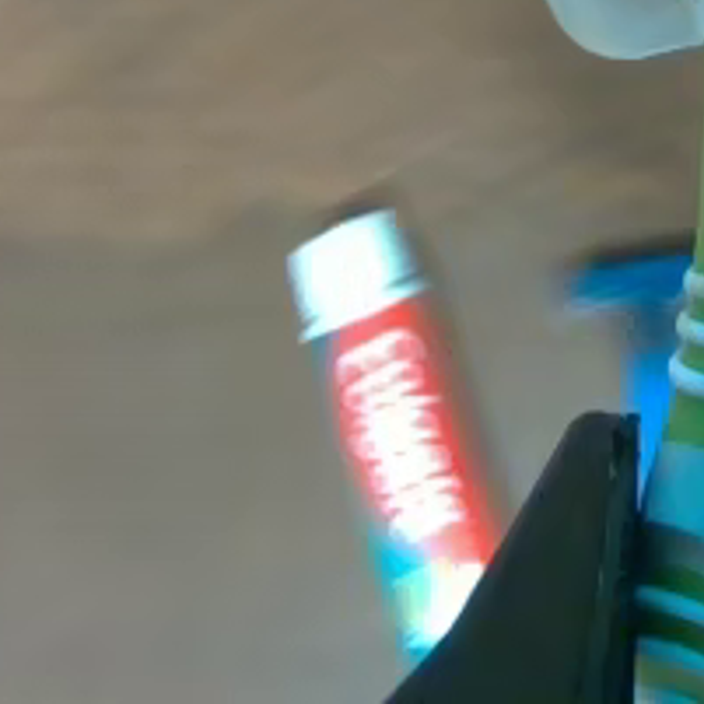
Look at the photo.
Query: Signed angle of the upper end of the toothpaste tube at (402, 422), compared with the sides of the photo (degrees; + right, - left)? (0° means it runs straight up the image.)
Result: -15
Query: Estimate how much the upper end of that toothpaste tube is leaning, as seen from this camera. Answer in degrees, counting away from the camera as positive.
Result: 0
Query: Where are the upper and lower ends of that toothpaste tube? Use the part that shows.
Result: (347, 217) and (462, 641)
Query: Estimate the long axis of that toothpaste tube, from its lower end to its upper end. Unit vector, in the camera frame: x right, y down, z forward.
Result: (-0.28, -0.96, 0.07)
